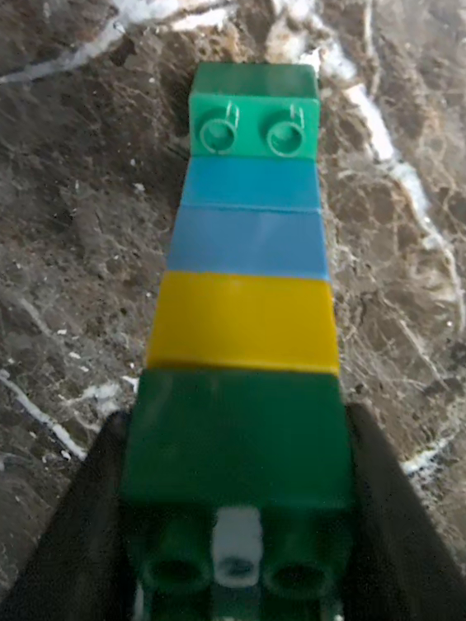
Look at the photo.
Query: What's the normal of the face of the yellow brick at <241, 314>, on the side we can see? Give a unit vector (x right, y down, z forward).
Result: (-0.01, -0.64, -0.77)
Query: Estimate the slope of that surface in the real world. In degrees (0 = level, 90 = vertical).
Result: 86°
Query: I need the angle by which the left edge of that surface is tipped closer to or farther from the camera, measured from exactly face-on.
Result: 0°
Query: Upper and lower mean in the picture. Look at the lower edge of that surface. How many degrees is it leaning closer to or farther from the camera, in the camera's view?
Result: 40° closer to the camera
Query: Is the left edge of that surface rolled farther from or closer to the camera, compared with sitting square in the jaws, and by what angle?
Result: 1° farther from the camera
